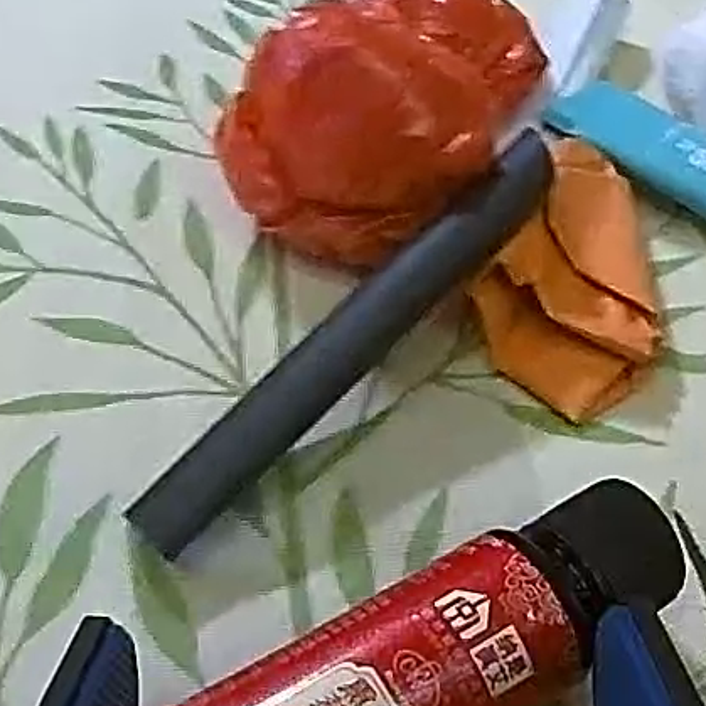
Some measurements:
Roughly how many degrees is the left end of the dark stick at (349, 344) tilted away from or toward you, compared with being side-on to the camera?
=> 16 degrees toward.
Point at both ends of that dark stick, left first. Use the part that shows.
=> (144, 539) and (555, 150)
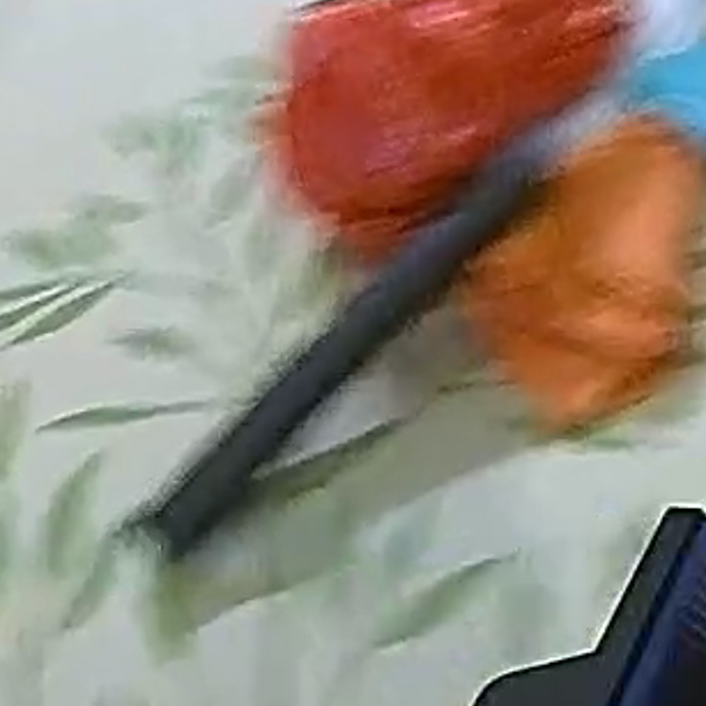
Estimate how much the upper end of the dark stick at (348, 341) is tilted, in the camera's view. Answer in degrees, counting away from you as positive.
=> -1
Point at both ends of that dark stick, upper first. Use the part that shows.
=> (554, 142) and (152, 547)
